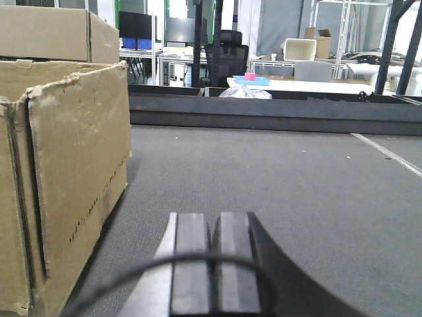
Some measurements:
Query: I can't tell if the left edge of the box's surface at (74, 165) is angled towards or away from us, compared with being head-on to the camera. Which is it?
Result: towards
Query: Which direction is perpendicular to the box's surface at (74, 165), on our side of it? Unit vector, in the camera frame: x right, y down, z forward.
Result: [1.00, 0.05, 0.06]
